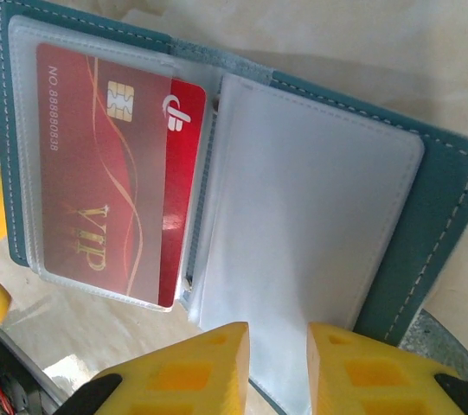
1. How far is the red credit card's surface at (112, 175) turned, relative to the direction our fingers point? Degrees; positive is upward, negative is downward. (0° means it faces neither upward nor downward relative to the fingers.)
4
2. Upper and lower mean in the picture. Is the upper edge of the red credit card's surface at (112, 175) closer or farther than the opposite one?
closer
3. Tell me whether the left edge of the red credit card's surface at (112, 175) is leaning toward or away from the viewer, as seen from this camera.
away
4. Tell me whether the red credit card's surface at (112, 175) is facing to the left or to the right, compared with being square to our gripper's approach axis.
left
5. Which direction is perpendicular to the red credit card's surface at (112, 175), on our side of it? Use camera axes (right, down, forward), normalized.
x=-0.26, y=0.36, z=-0.90
